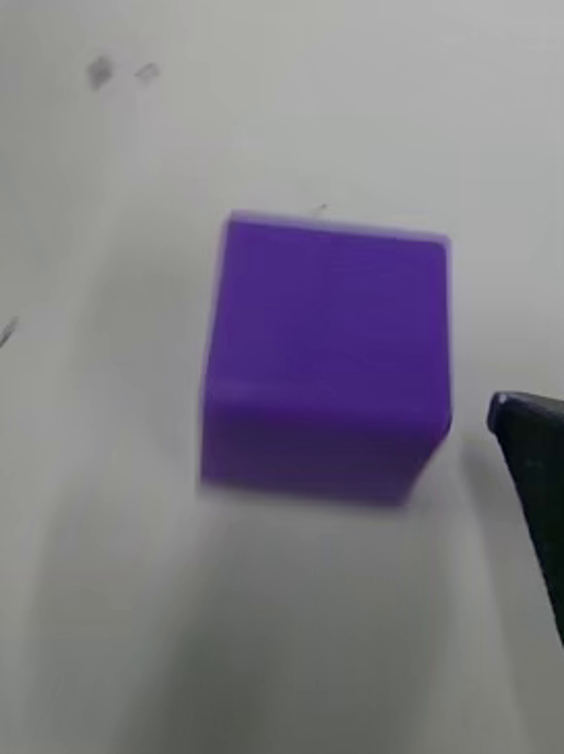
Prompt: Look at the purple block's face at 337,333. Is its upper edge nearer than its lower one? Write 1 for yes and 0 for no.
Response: 0

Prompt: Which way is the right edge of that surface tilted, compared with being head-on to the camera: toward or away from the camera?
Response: Away

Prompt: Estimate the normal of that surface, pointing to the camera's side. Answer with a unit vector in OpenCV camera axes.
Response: (0.11, -0.48, -0.87)

